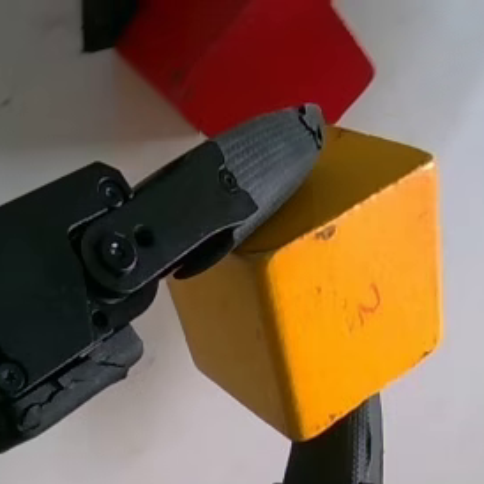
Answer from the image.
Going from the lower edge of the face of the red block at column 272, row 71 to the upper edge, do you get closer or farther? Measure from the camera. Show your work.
Normal (right, down, forward): x=0.43, y=0.58, z=-0.69
Result: Closer

